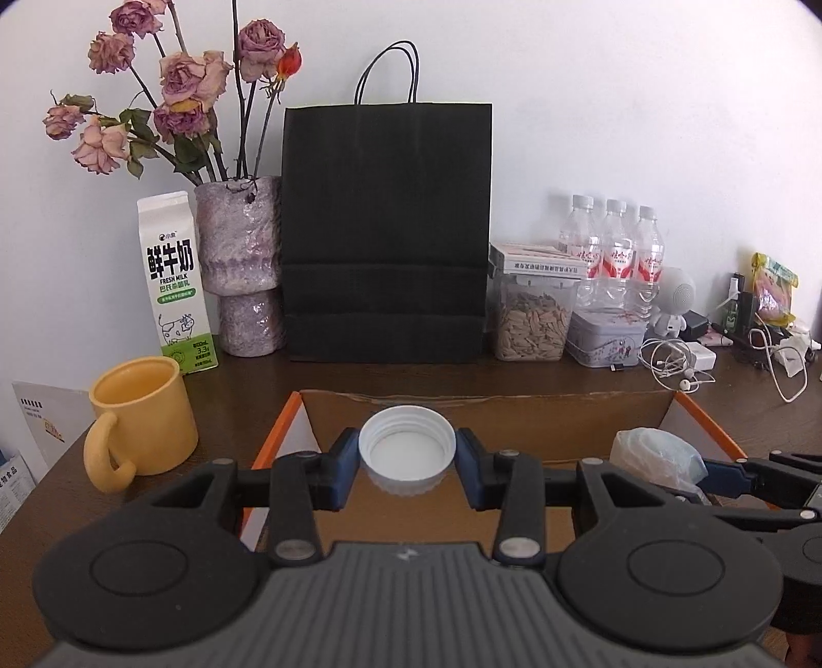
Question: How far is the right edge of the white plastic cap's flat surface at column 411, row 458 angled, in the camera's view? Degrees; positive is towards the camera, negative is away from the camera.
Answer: -3

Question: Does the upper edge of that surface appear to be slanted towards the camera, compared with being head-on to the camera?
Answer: nope

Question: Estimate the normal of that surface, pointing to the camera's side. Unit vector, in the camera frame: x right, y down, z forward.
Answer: (0.05, -0.76, -0.65)

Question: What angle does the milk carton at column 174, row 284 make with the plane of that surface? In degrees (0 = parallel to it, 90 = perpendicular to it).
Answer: 70 degrees

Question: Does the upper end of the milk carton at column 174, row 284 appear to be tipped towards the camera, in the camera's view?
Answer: yep

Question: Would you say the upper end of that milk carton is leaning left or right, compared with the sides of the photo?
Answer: left

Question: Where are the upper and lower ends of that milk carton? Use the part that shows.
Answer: column 161, row 194 and column 196, row 373

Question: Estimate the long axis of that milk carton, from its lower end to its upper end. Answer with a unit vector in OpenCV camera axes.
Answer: (-0.05, -0.93, -0.37)

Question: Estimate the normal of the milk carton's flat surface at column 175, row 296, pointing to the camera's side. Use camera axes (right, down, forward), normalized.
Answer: (0.63, 0.27, -0.73)

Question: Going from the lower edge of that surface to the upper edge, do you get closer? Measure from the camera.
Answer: yep

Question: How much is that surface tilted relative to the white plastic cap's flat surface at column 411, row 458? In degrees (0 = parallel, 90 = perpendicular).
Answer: 73 degrees

